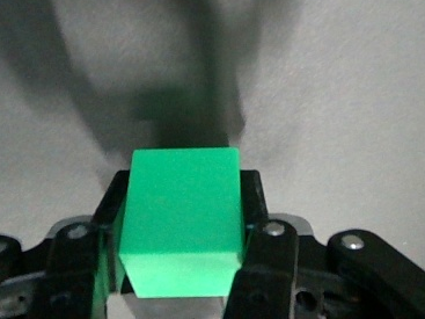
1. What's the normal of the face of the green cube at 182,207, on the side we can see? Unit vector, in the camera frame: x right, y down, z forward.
x=0.01, y=-0.53, z=-0.85
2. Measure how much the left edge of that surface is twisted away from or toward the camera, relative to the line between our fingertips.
2 degrees toward
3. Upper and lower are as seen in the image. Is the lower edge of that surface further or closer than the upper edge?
Closer
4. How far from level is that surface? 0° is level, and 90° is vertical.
85 degrees
